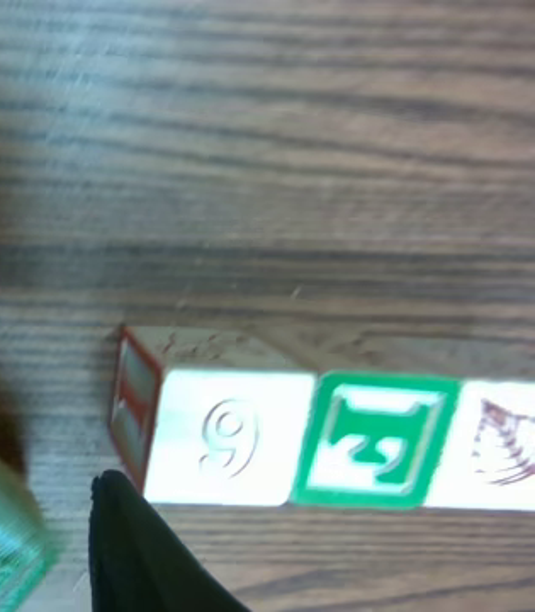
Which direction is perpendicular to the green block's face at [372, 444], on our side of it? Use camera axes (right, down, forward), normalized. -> x=0.47, y=0.25, z=-0.84
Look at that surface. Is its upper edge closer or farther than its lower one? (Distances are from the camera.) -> closer
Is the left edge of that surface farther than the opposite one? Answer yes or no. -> no
